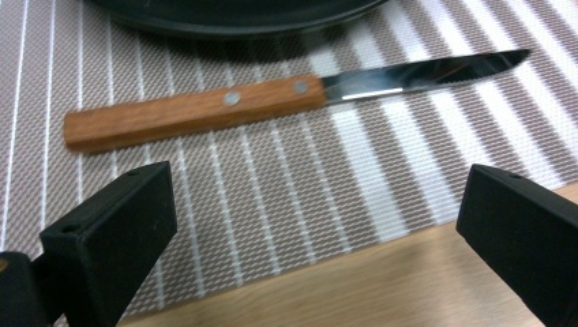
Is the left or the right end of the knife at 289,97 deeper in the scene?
The right end.
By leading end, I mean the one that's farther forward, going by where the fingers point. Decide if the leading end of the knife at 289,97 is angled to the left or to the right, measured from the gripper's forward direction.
To the right.
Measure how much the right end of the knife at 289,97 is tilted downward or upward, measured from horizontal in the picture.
Upward by 10 deg.
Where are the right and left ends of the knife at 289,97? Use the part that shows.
528,58 and 63,135
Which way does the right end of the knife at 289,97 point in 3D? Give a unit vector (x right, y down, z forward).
[0.96, -0.20, 0.20]
